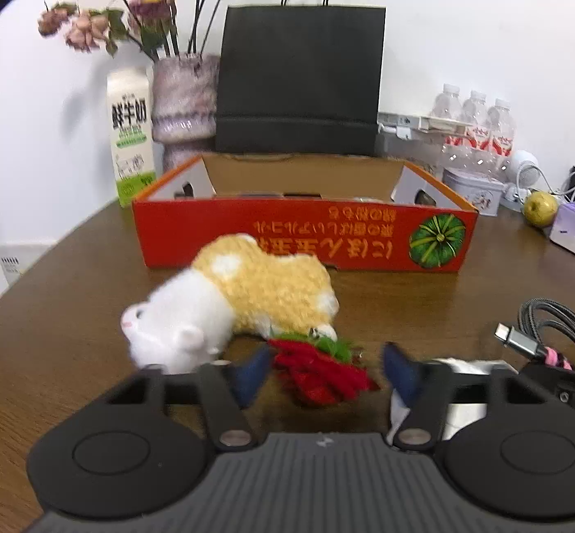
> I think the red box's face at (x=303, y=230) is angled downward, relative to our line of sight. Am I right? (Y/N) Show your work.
Normal (right, down, forward): (-0.02, 0.55, -0.83)
Result: Y
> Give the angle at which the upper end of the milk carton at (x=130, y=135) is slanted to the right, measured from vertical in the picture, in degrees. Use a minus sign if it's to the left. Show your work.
Ends: upper (x=128, y=68); lower (x=139, y=202)
Result: -4
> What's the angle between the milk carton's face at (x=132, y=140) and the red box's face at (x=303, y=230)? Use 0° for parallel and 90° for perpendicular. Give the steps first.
Normal (right, down, forward): (0.53, 0.42, -0.74)
Other normal: (-0.02, 0.55, -0.83)
Result: 34 degrees
